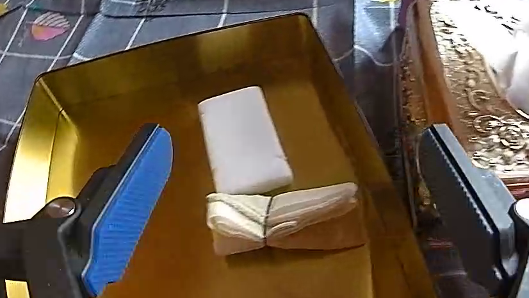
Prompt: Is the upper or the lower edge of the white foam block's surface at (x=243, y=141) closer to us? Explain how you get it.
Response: Normal (right, down, forward): [-0.12, -0.52, -0.85]
Result: Lower.

